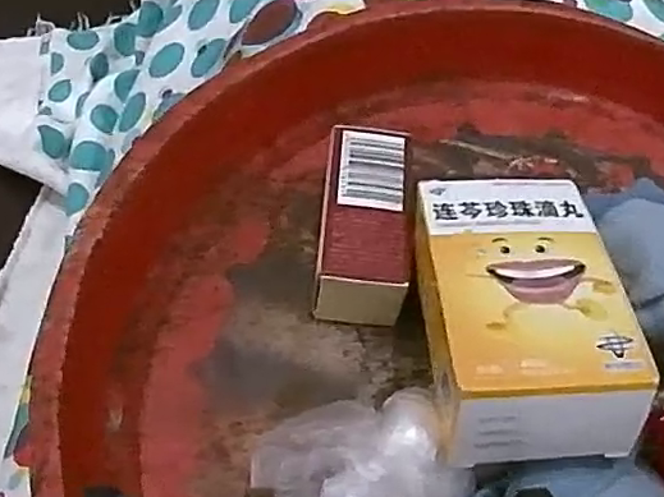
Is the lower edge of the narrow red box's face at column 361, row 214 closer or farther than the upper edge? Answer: Closer.
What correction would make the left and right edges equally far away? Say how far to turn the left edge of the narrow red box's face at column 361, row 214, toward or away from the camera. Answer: Turn it away from the camera by 8°.
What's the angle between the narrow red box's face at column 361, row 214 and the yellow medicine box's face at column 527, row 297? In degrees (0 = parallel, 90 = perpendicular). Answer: 20°.
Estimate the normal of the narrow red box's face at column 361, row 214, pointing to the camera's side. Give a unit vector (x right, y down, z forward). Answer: x=0.08, y=-0.52, z=-0.85
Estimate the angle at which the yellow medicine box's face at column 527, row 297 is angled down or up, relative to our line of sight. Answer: Up by 48°.
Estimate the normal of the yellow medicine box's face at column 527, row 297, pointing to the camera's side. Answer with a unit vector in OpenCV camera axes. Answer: x=-0.02, y=-0.78, z=-0.63
